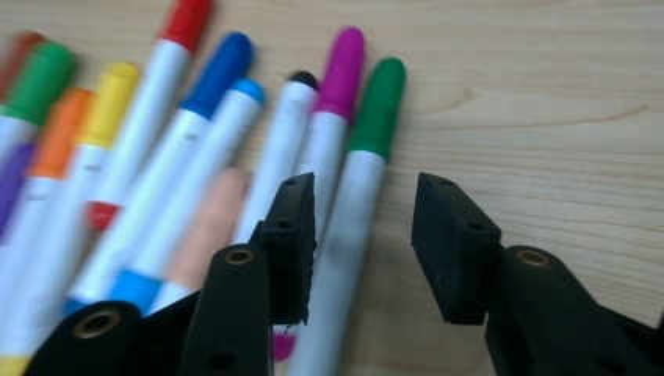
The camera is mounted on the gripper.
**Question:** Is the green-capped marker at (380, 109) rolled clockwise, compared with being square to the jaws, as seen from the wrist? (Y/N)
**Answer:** Y

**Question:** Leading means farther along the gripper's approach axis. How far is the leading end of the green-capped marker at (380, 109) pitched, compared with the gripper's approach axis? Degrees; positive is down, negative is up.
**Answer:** -51

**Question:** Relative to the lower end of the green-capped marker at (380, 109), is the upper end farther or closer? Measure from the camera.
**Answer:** farther

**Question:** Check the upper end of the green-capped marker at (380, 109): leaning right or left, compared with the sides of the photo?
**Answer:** right

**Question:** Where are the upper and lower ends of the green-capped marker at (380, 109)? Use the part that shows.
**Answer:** (394, 58) and (367, 156)

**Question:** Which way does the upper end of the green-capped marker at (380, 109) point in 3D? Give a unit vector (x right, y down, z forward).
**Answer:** [0.27, -0.89, 0.35]

